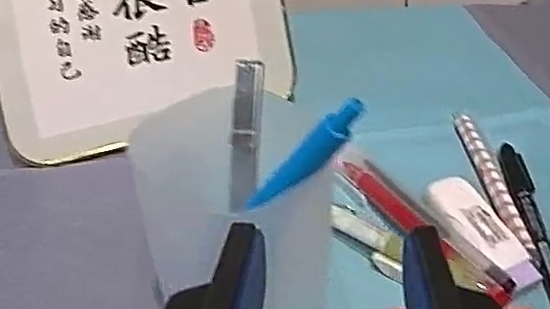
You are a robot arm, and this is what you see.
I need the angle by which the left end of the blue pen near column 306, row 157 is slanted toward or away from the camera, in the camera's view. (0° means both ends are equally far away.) 31 degrees away
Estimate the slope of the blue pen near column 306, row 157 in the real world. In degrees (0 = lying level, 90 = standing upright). 52 degrees
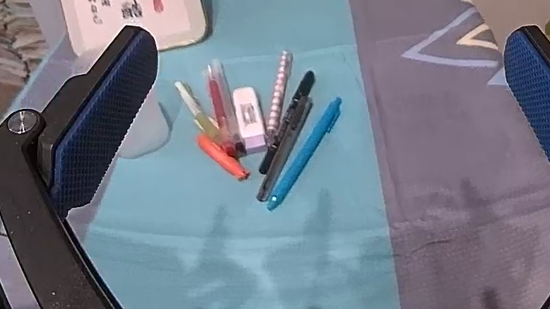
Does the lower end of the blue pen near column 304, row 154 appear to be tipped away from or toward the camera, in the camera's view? toward
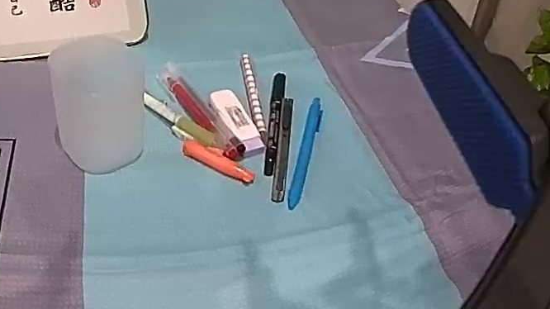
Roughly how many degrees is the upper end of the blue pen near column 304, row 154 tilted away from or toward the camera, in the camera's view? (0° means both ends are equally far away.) 44 degrees away
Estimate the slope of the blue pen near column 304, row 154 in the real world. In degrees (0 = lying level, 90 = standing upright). 0 degrees
